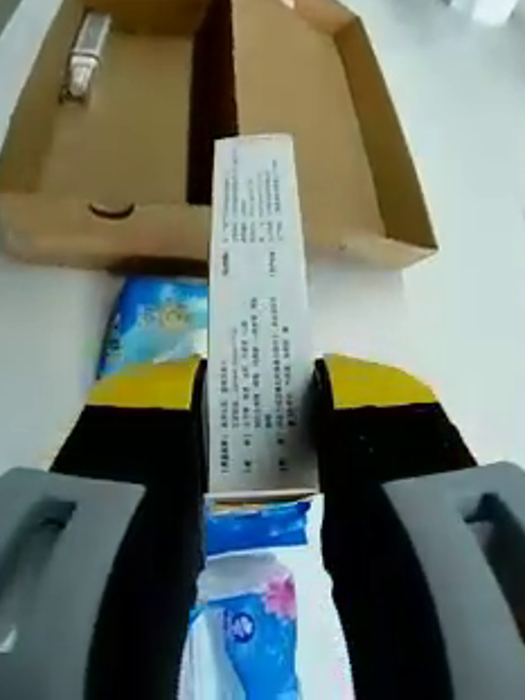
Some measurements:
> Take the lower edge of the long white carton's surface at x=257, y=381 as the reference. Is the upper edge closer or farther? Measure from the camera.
farther
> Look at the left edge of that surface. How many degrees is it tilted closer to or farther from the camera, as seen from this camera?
closer by 3 deg
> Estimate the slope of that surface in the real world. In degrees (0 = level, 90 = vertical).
9 deg
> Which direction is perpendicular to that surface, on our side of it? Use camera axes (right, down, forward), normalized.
x=0.05, y=-0.38, z=-0.92
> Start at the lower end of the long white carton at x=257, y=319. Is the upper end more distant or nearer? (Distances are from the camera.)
more distant
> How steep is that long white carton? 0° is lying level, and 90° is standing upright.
4 deg
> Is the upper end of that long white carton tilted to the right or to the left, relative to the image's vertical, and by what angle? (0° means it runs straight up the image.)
left by 1 deg
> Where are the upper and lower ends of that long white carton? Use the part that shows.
x=256, y=136 and x=260, y=499
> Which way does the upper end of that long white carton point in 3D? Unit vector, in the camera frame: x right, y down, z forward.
x=-0.02, y=-0.93, z=0.36
